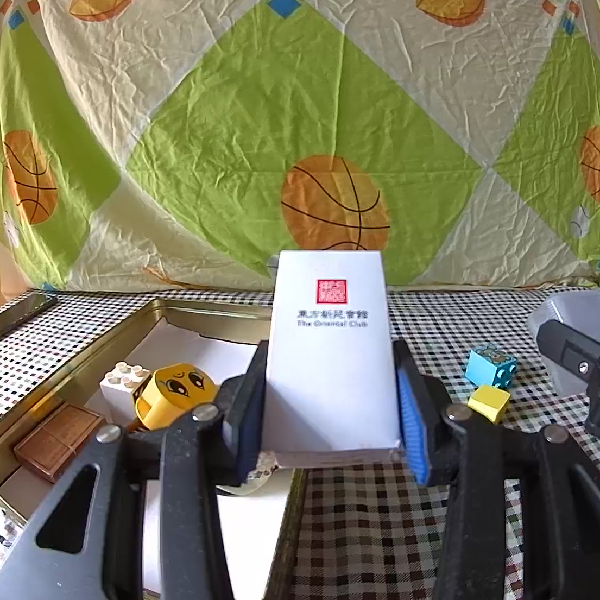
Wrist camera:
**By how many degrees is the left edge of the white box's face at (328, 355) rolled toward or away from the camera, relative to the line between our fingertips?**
Toward the camera by 1 degree

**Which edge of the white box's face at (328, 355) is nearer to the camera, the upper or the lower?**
The lower edge

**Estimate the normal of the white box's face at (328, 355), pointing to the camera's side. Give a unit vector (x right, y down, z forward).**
(-0.05, -0.54, -0.84)

